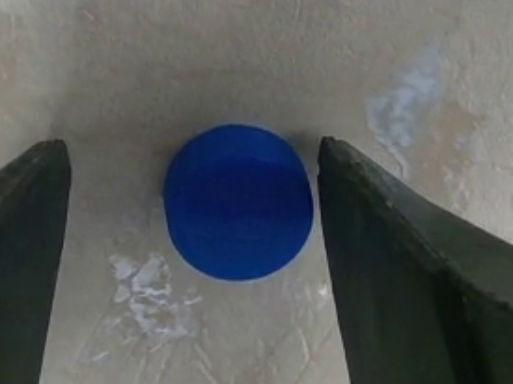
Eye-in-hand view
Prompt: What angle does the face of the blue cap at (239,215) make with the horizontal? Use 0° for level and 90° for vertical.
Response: 4°

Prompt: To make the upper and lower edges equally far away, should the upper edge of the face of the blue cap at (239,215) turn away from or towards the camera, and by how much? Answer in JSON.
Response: {"turn": "away", "degrees": 26}

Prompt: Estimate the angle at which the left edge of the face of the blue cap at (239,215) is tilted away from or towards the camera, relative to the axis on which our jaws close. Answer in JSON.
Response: {"direction": "towards", "degrees": 4}

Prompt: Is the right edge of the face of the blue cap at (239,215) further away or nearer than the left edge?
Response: further away

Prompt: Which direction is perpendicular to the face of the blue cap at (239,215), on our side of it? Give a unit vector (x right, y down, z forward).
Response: [0.15, 0.41, -0.90]

